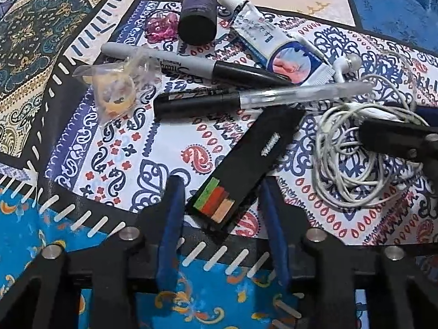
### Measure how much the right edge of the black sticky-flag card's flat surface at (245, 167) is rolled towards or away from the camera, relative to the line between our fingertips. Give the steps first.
Normal (right, down, forward): x=-0.04, y=-0.39, z=-0.92
Line between the fingertips: x=1.00, y=0.01, z=-0.01
Result: towards by 2 degrees

